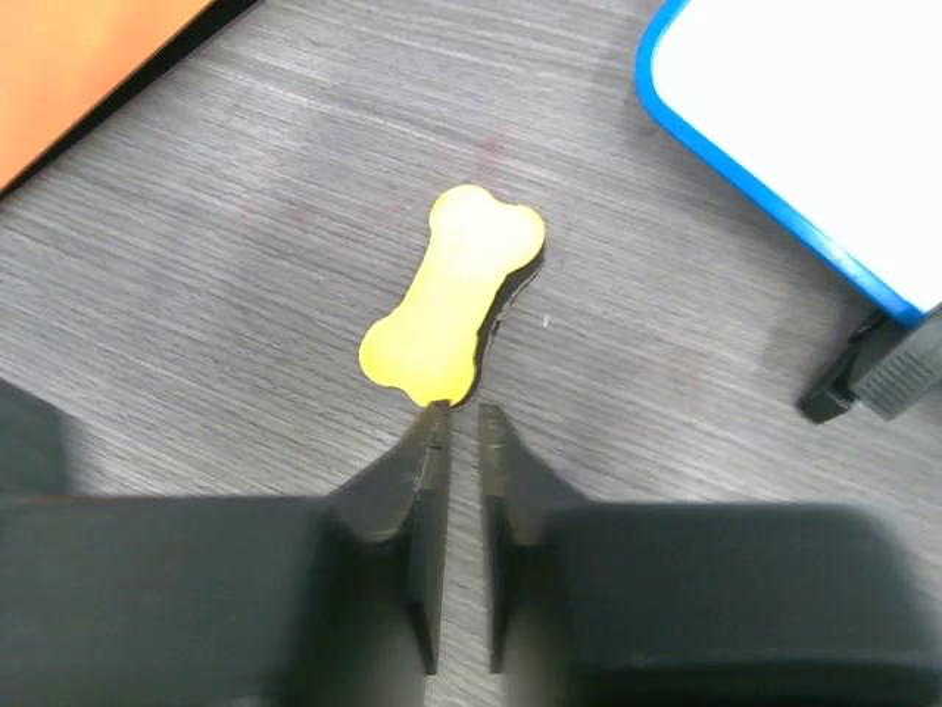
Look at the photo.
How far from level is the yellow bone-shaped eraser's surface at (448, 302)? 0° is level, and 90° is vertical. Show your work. Normal (right, down, forward): x=-0.09, y=-0.20, z=-0.97
Up: x=-0.11, y=-0.20, z=-0.97
Result: 1°
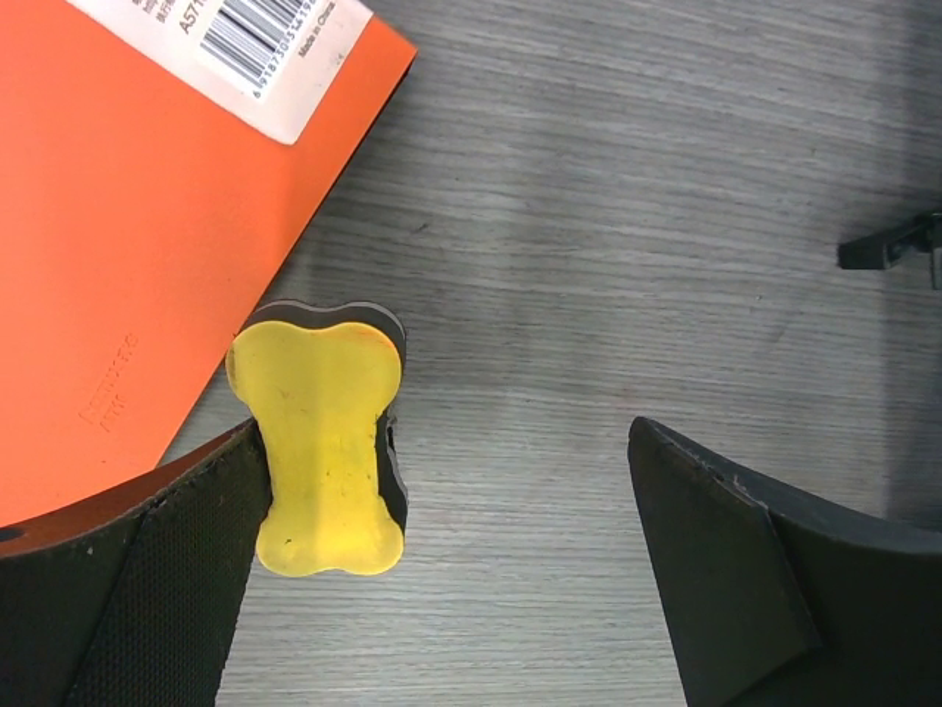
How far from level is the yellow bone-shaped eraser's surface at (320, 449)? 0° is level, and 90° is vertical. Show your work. Normal (right, down, forward): x=0.09, y=0.38, z=-0.92
Up: x=0.16, y=0.25, z=-0.95
Result: 9°
